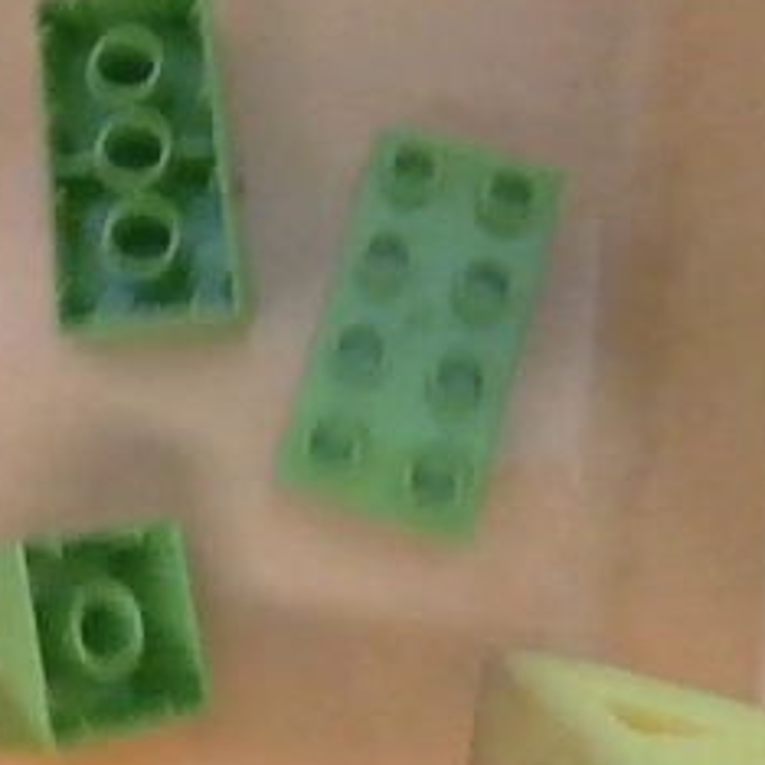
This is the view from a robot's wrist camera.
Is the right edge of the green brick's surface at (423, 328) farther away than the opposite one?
yes
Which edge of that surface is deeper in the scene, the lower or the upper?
the upper edge
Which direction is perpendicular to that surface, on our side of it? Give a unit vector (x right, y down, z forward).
[0.12, -0.16, -0.98]
